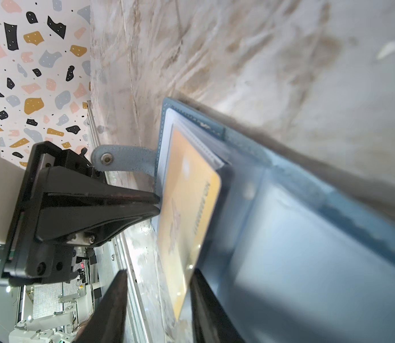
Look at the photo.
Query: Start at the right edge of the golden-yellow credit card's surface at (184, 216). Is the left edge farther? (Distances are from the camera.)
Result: Yes.
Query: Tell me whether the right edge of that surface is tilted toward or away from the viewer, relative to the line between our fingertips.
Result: Toward the viewer.
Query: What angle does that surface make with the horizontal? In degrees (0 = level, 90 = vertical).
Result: 9°.
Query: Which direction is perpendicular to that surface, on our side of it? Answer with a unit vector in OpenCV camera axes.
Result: (-0.88, 0.02, -0.47)
